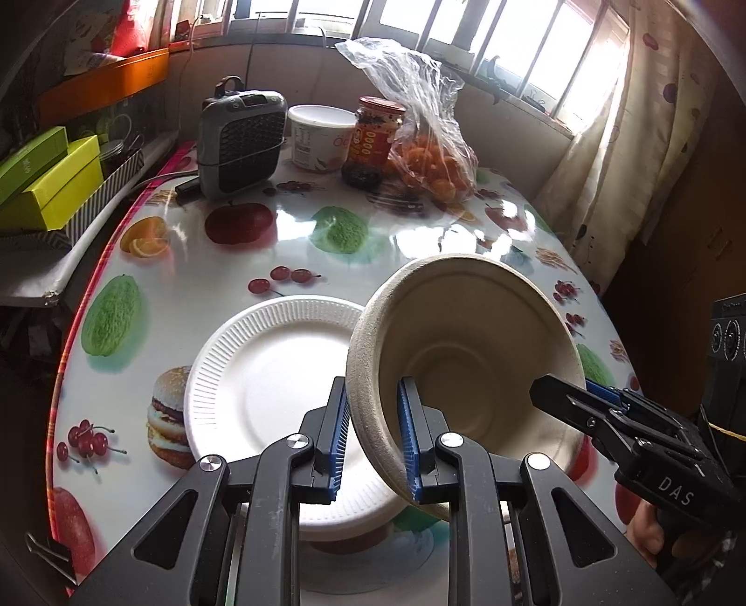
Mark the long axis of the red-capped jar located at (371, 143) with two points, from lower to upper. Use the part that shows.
(357, 188) and (385, 99)
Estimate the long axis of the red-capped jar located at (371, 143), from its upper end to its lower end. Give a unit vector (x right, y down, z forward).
(-0.27, 0.61, 0.75)
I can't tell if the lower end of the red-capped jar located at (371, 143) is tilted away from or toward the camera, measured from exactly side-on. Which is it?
Away from the camera
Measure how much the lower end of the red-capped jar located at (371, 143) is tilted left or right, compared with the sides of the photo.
Left by 18 degrees
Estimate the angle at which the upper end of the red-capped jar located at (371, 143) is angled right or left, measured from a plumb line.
Right by 2 degrees
